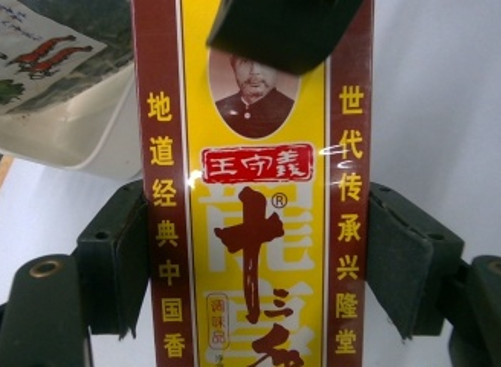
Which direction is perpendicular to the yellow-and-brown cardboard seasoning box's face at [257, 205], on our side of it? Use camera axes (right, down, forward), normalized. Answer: (0.07, 0.16, -0.98)
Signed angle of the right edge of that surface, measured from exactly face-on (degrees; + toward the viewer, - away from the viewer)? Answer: -5
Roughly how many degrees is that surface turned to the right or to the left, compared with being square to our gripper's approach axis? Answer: To the left by 1°.
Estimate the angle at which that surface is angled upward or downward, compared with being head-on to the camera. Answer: Downward by 13°.
